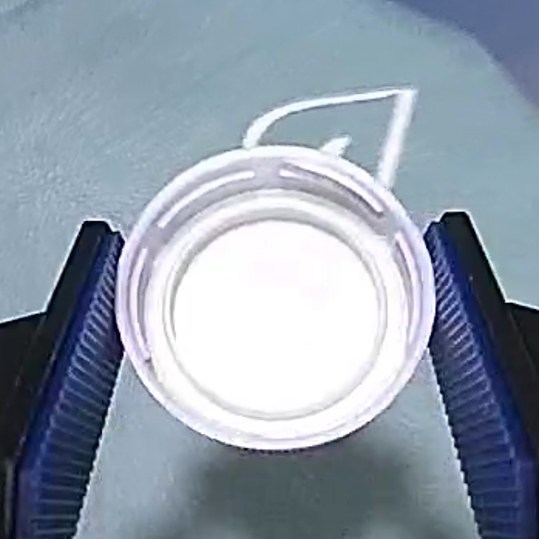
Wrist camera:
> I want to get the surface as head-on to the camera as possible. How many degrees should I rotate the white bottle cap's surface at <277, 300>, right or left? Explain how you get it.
Normal (right, down, forward): [-0.03, -0.10, -0.99]
Result: turn it right by 1°
